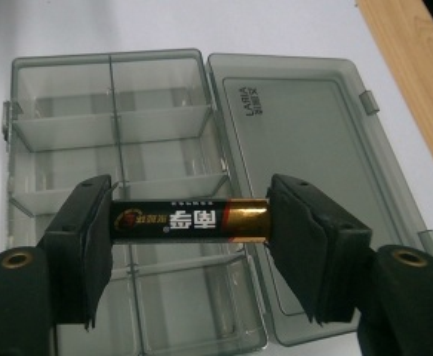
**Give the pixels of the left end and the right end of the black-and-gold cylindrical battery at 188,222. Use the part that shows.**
110,222 and 269,220

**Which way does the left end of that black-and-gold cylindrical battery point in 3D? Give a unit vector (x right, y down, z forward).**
[-0.98, 0.01, -0.18]

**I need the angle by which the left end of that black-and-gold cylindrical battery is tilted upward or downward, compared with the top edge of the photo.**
Downward by 1 degree

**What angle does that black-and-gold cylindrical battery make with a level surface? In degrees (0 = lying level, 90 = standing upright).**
4 degrees

